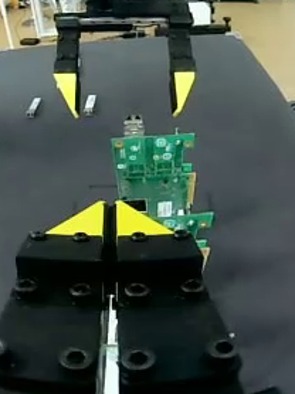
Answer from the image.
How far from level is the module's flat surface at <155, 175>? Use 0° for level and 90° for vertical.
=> 88 deg.
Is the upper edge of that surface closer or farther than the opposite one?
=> Closer.
